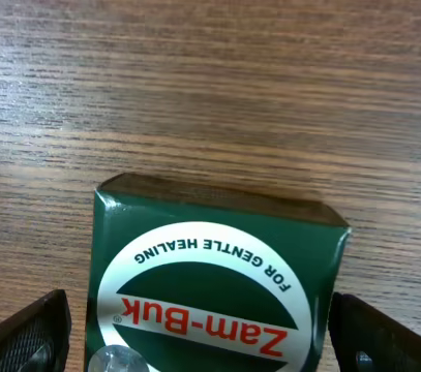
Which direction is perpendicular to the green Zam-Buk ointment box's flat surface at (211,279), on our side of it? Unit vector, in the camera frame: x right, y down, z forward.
x=-0.07, y=0.14, z=-0.99
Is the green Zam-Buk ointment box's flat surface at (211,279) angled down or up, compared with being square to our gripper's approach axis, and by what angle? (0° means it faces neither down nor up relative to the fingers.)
Up by 16°.
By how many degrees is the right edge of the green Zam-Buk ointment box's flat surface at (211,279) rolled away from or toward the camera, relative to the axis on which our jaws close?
Toward by 4°.
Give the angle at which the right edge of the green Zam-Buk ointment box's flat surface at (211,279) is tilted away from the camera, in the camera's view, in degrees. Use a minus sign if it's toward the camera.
-4
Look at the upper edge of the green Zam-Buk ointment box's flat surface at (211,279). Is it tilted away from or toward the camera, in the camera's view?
Toward.
